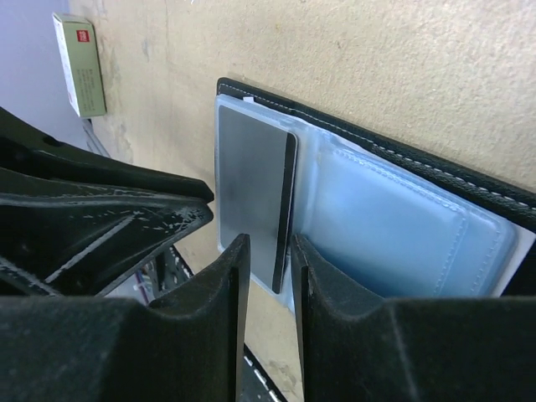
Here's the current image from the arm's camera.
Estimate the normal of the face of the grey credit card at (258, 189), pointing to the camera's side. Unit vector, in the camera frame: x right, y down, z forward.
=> x=-0.79, y=0.24, z=-0.57
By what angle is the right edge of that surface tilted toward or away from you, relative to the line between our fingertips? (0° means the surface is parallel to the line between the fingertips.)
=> 51° toward me
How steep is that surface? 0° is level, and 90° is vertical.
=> 2°
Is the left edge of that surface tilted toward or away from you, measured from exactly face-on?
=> away from me
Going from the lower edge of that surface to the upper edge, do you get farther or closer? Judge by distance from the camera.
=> closer
